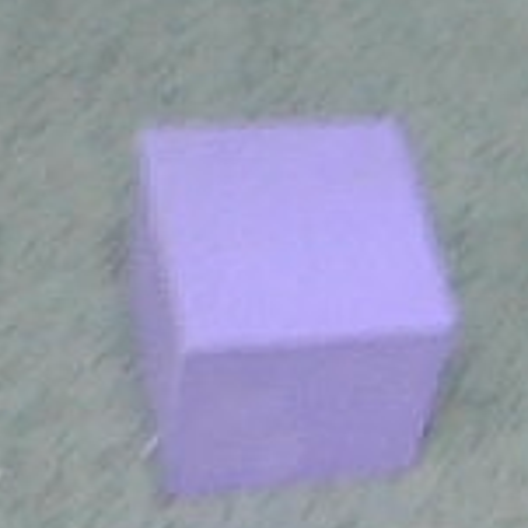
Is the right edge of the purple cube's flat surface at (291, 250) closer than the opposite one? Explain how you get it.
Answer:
Normal (right, down, forward): [0.11, -0.63, -0.77]
Result: No.
